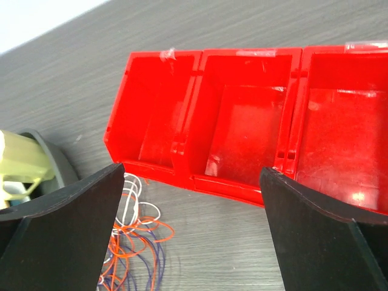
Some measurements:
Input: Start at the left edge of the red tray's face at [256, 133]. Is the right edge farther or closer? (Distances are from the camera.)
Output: Closer.
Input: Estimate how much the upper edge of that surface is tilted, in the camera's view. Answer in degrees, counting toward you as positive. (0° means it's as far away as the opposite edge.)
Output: -17
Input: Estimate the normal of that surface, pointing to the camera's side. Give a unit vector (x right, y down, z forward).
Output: (-0.38, -0.25, -0.89)
